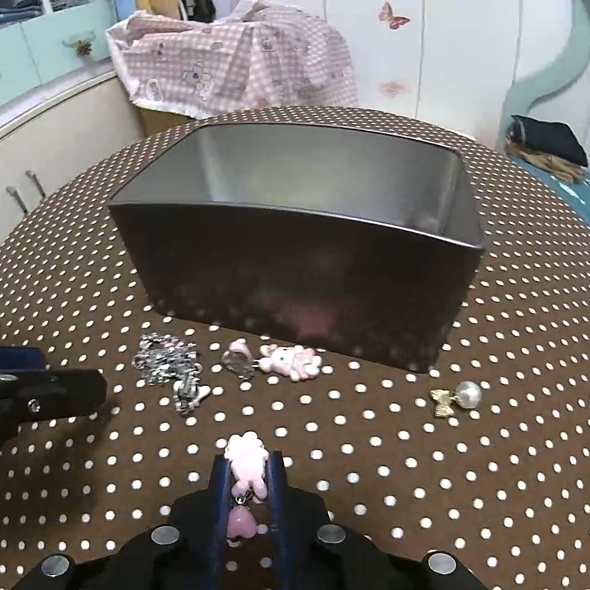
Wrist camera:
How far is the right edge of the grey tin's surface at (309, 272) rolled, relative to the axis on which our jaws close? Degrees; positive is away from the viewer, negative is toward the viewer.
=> -22
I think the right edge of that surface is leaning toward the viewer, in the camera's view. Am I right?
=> yes
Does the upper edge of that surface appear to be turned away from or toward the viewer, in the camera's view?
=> toward
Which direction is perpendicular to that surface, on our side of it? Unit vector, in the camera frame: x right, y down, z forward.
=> x=-0.30, y=0.67, z=-0.68
